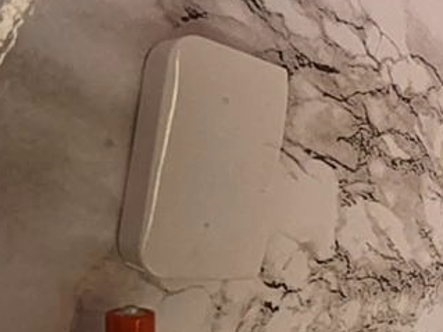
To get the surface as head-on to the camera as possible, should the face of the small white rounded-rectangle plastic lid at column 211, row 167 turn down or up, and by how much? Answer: Turn it 5° up.
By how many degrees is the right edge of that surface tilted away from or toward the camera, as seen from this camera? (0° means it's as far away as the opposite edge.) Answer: 37° away from the camera.
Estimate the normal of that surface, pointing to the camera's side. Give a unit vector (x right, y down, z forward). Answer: x=0.61, y=0.07, z=-0.79
